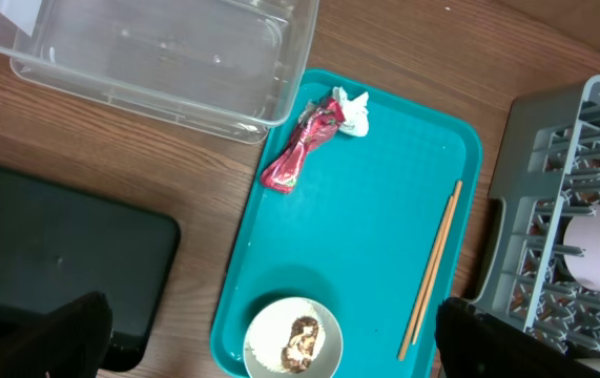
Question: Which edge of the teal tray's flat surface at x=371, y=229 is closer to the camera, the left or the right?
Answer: The left edge

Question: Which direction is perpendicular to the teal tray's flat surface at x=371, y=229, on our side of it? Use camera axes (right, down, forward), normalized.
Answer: (0.23, -0.04, -0.97)

